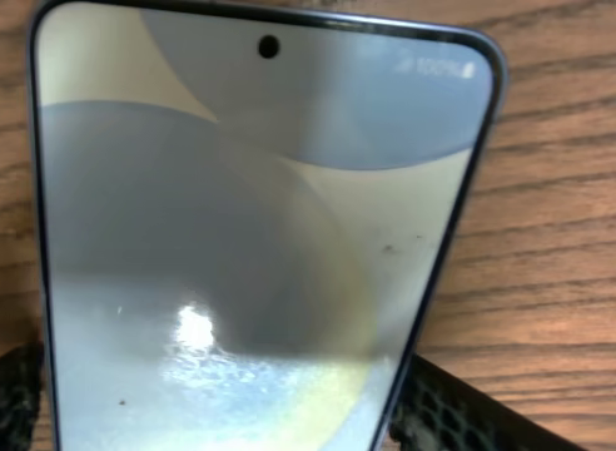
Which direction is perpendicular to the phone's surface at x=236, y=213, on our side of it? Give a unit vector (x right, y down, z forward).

[0.20, 0.35, -0.92]

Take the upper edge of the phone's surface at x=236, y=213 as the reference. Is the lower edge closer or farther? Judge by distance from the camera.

Farther

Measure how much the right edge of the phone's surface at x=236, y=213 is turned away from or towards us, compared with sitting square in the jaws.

0°

